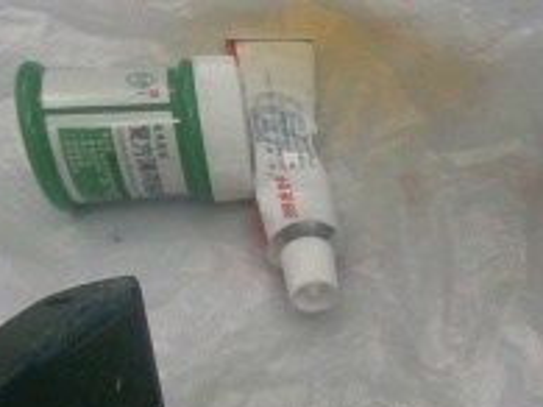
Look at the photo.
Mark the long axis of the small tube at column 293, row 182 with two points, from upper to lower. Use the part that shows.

column 268, row 38 and column 315, row 310

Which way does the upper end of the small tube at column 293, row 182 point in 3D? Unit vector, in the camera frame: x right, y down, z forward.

[-0.08, -0.67, 0.74]

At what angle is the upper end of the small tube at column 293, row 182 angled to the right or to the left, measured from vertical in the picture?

10° left.

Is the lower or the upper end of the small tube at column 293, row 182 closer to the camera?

Lower.

